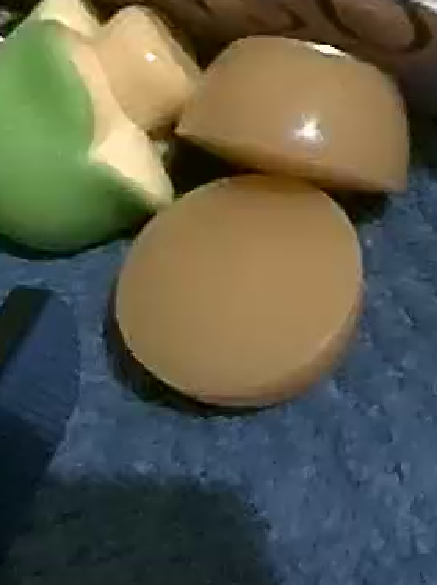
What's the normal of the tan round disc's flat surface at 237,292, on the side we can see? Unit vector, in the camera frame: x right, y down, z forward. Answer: [-0.26, -0.42, -0.87]
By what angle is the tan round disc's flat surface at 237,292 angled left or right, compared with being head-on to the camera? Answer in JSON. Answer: {"direction": "left", "degrees": 16}
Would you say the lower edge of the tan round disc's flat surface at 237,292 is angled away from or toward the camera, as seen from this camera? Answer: Toward
